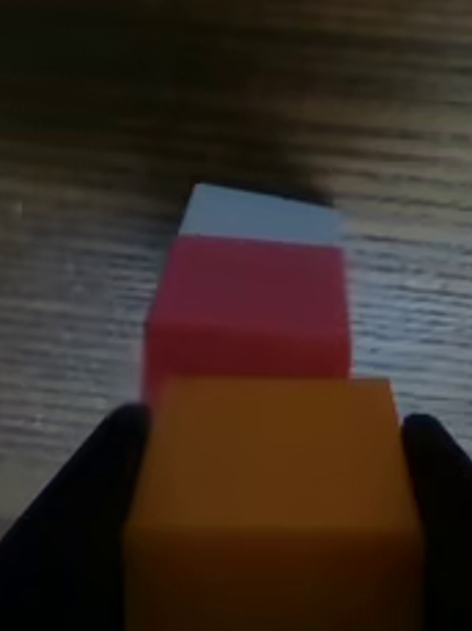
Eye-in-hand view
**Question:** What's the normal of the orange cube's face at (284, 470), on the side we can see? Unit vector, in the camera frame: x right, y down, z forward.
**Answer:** (0.01, -0.82, -0.58)

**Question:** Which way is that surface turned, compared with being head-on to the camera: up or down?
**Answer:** up

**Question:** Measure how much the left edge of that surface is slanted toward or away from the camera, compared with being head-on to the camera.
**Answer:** toward the camera by 3°

